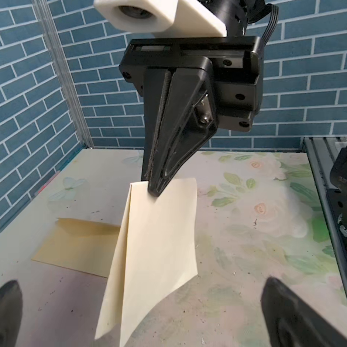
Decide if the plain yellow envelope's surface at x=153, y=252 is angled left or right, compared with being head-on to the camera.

right

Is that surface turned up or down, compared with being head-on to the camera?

down

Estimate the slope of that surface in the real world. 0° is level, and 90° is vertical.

89°

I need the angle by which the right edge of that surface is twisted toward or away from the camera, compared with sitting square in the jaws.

52° away

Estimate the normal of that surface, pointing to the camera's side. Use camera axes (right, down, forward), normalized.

(0.86, 0.17, -0.47)

